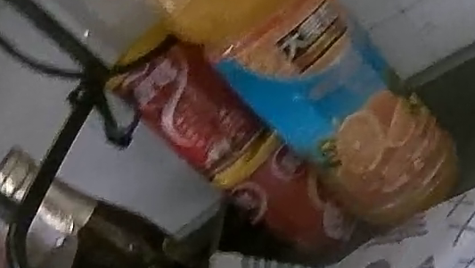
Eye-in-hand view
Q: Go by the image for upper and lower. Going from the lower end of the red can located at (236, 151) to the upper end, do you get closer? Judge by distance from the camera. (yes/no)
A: yes
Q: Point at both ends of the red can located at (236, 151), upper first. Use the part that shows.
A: (140, 52) and (333, 252)
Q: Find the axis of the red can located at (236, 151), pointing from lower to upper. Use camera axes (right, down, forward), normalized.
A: [-0.67, -0.71, -0.19]
